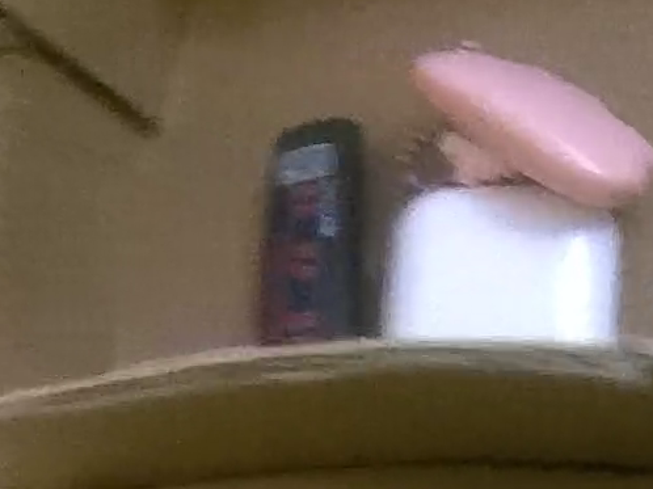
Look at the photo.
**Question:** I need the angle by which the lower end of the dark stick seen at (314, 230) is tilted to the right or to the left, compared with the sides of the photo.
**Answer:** to the left by 5°

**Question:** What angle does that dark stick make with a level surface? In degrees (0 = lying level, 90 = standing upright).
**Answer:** 8°

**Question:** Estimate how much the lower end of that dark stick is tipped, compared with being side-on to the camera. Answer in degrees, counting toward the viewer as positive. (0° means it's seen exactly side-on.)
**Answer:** 38

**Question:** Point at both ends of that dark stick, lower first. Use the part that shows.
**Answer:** (306, 343) and (327, 118)

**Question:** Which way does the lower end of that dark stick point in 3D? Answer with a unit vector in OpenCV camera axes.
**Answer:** [-0.02, 0.81, -0.58]

